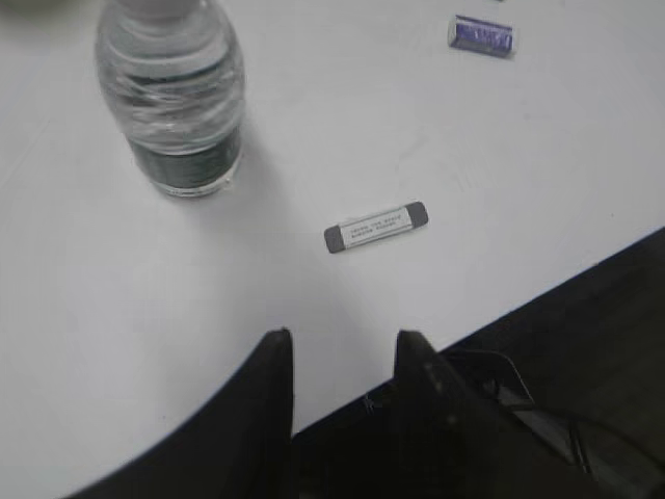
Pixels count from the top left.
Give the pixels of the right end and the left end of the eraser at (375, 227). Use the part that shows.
(426, 211) and (325, 242)
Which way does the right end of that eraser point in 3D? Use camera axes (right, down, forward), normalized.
x=0.93, y=-0.28, z=0.24
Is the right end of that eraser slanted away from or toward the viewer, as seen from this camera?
away
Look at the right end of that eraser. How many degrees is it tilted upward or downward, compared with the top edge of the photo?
17° up
